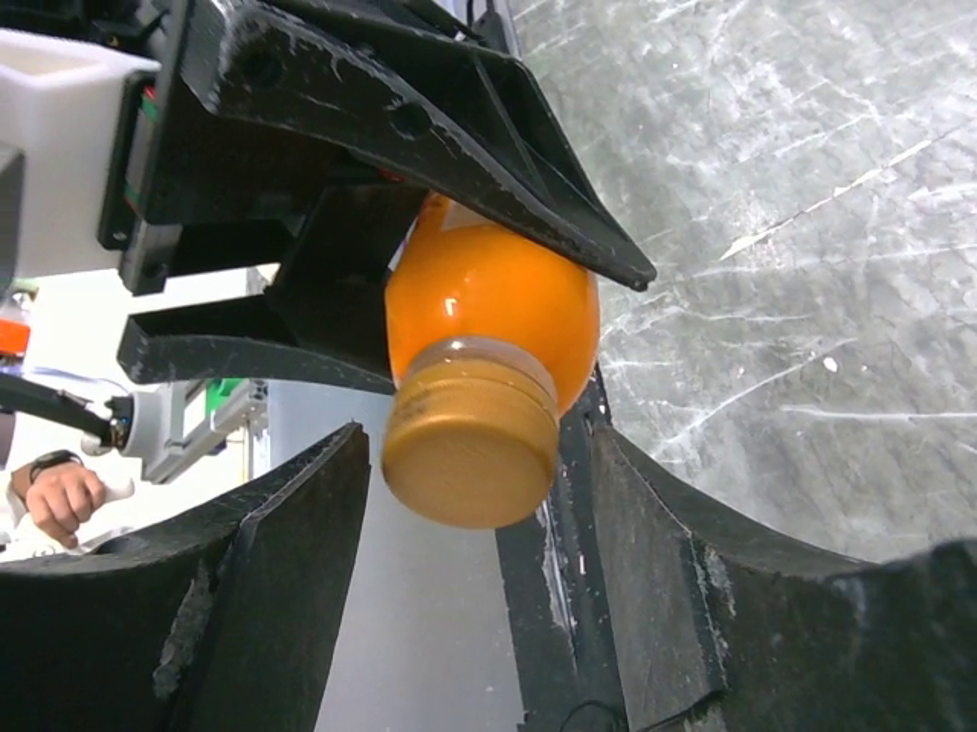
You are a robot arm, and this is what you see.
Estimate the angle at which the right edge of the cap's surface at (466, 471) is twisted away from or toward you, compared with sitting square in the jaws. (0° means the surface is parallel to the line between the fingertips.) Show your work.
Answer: Normal (right, down, forward): x=-0.07, y=0.54, z=-0.84
Line between the fingertips: x=1.00, y=0.00, z=-0.03
Result: toward by 3 degrees
